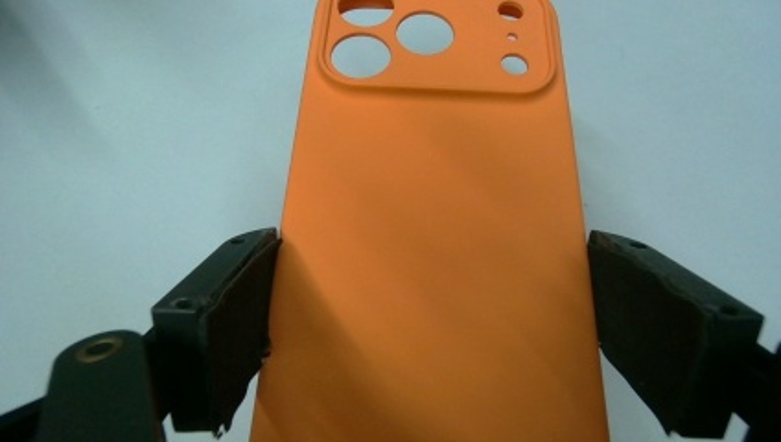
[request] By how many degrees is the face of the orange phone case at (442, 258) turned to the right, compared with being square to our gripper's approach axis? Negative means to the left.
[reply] -2
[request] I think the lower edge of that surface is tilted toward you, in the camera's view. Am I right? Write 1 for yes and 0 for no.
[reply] 1
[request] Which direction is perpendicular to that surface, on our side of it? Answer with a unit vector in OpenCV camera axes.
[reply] x=-0.02, y=-0.32, z=-0.95
